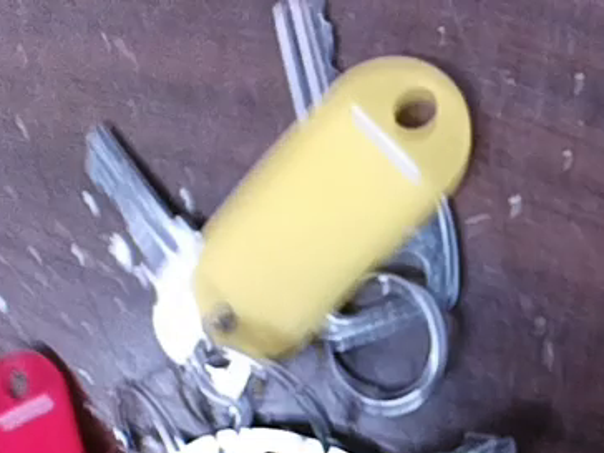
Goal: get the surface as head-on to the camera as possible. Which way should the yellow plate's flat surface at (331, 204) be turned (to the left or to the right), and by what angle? turn it 20° right
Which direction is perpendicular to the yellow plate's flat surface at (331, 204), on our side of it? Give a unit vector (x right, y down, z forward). [-0.39, -0.08, -0.92]
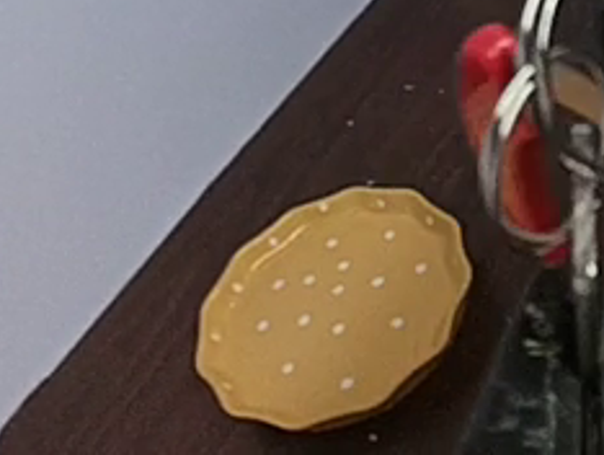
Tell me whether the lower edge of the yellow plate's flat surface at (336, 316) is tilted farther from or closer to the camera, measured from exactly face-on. closer
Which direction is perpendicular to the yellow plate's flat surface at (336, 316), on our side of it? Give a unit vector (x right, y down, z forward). [-0.45, -0.64, -0.62]
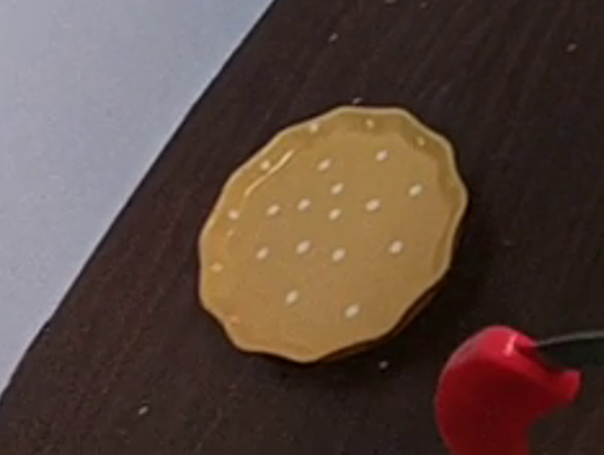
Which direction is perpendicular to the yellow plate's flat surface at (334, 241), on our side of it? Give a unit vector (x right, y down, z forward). [-0.46, -0.53, -0.71]
